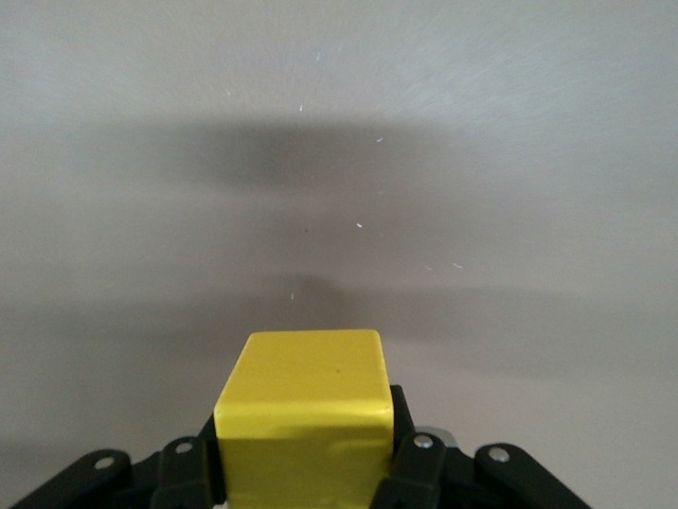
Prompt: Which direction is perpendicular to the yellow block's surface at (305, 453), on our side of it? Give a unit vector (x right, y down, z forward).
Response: [-0.03, 0.22, -0.97]

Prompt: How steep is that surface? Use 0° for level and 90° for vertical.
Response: 7°

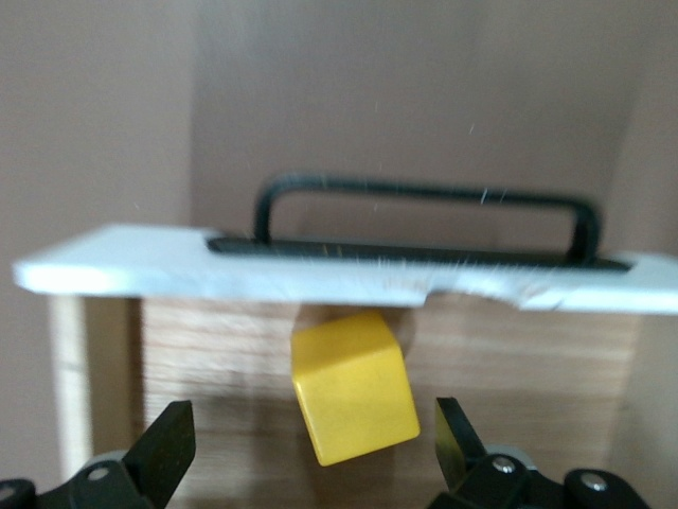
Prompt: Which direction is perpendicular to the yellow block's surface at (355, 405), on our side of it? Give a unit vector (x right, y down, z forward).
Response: [0.10, 0.19, -0.98]

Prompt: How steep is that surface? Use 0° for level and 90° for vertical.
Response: 4°

